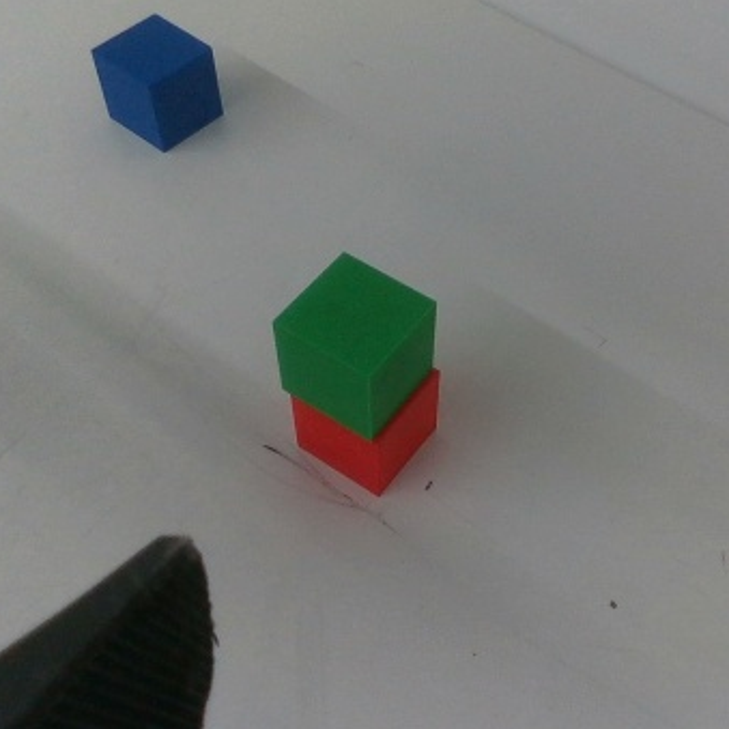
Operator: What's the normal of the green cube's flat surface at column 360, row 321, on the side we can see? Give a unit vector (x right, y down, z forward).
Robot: (-0.04, -0.53, -0.85)
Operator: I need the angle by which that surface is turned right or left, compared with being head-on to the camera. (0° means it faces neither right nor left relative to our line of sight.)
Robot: left by 3 degrees
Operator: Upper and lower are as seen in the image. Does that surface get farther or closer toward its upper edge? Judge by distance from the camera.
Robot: farther
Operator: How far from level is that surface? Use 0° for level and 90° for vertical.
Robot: 2 degrees
